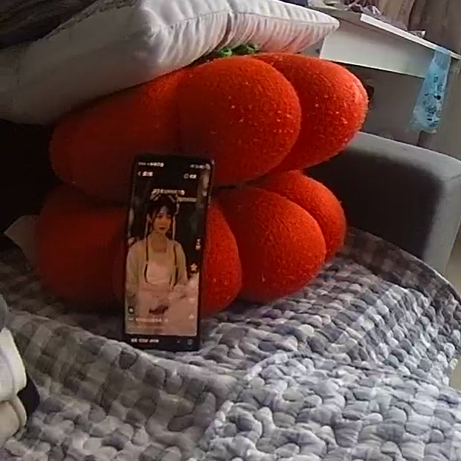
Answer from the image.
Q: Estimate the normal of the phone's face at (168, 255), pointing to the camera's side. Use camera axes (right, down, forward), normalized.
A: (-0.05, 0.09, -0.99)
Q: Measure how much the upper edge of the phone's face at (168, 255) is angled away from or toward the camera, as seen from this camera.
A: 8° toward the camera
